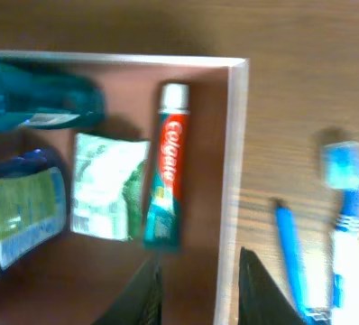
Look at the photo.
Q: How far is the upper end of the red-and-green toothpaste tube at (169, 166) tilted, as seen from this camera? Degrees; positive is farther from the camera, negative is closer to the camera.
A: -12
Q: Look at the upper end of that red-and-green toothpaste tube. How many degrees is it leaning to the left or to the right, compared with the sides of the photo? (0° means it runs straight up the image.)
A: to the right by 5 deg
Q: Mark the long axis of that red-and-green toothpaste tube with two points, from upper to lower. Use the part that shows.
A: (175, 83) and (162, 249)
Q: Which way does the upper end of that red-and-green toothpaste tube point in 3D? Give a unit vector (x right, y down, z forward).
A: [0.09, -0.98, -0.18]
